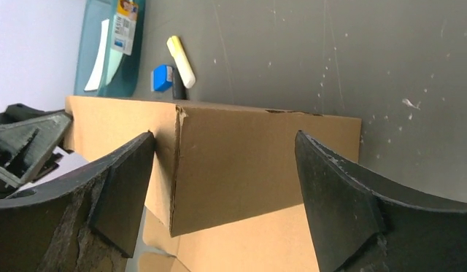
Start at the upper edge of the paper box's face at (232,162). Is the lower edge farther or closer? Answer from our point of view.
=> farther
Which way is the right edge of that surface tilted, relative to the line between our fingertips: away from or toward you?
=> away from me
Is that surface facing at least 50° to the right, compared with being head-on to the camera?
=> no
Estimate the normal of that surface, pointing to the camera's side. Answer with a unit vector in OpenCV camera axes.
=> [0.66, 0.15, -0.74]
